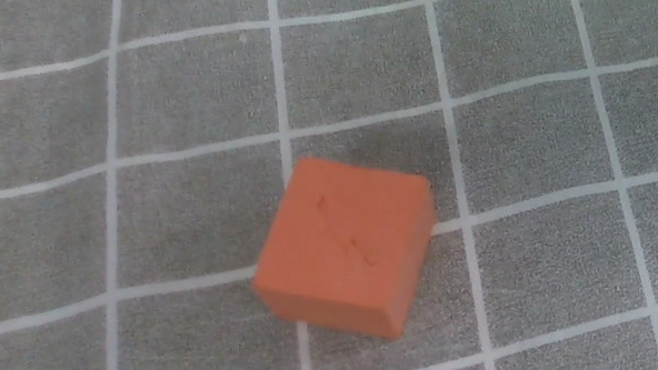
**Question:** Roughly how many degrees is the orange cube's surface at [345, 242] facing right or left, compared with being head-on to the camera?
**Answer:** 7° left

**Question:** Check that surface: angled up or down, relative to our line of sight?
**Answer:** Up

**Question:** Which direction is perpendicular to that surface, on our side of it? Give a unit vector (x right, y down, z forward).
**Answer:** x=-0.12, y=-0.36, z=-0.93

